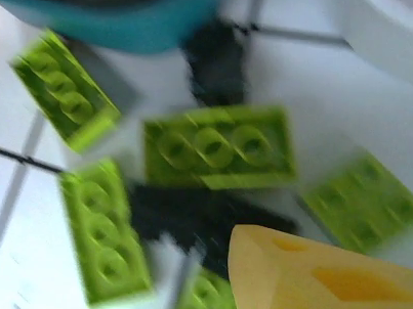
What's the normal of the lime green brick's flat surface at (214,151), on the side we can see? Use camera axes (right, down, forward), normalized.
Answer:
(-0.09, -0.24, -0.97)
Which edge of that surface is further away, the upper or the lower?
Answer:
Upper
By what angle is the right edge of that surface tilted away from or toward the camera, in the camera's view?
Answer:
Toward by 4°
